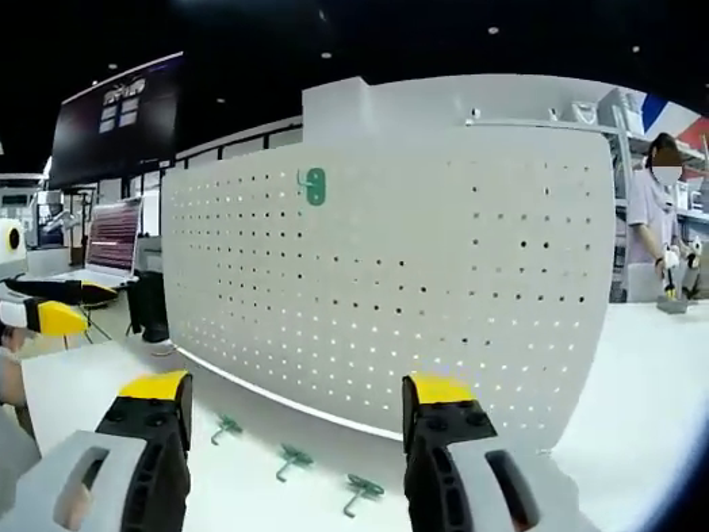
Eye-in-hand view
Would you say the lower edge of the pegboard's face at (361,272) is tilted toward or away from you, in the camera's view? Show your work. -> Normal (right, down, forward): x=-0.38, y=0.13, z=-0.91
Result: Away from me
